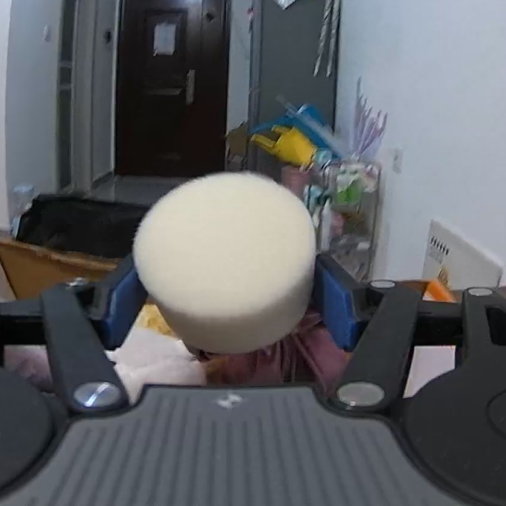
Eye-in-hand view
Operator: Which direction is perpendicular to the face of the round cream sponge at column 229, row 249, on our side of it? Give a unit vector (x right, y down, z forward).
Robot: (0.02, -0.59, -0.81)
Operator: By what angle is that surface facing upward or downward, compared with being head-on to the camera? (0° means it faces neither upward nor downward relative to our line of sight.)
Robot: Upward by 37 degrees
